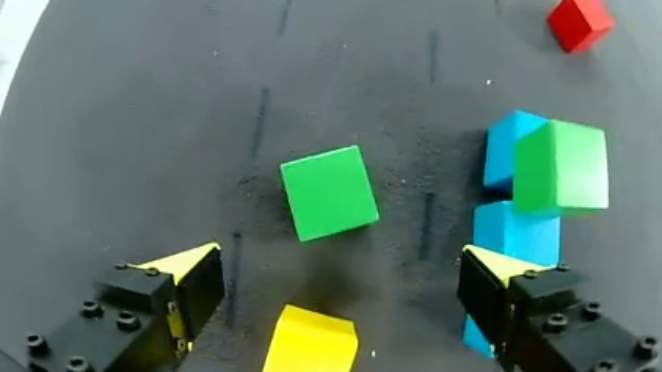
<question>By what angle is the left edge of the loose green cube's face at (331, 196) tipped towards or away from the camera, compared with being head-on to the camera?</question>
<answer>1 degree towards</answer>
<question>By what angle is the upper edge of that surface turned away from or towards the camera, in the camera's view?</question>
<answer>5 degrees away</answer>
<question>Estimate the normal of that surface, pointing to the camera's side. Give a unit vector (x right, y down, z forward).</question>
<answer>(0.01, -0.12, -0.99)</answer>
